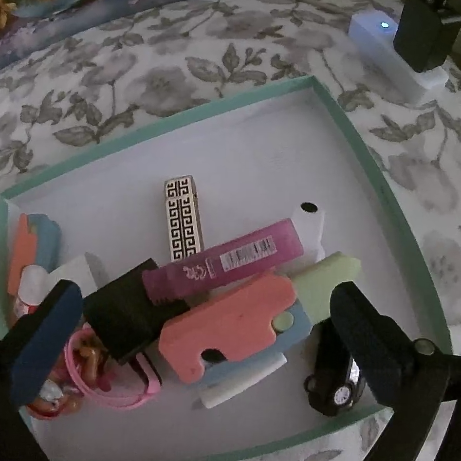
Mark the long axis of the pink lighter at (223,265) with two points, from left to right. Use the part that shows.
(145,290) and (299,236)
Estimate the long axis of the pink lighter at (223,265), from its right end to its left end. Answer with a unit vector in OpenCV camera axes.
x=-0.93, y=0.35, z=0.08
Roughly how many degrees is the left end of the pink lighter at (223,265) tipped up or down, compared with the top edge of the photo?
down by 19°
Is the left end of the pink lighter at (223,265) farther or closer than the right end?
farther
